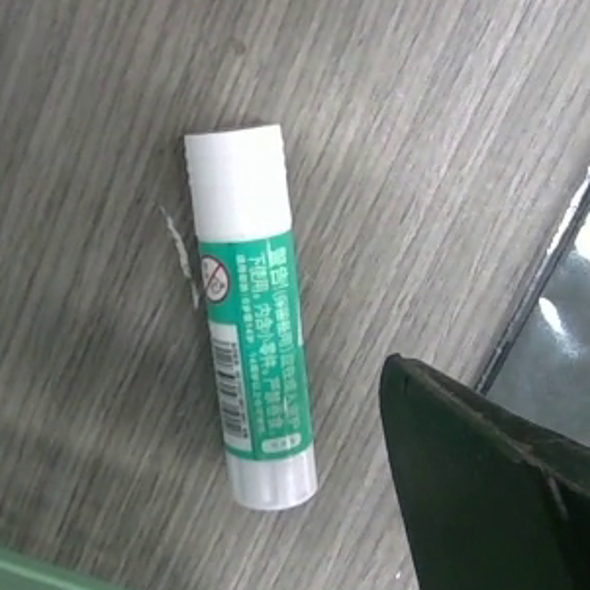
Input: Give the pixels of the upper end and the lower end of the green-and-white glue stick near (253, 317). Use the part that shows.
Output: (234, 129) and (273, 510)
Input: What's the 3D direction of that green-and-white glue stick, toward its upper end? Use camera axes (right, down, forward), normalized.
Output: x=-0.09, y=-0.97, z=-0.24
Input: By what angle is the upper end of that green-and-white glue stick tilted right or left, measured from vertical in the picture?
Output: left by 6°
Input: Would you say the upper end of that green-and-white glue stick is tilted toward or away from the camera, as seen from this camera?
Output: toward the camera
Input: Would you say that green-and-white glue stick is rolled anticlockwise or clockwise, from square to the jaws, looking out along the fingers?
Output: anticlockwise
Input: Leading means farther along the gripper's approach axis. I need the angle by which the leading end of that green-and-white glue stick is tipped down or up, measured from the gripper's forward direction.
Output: up by 52°
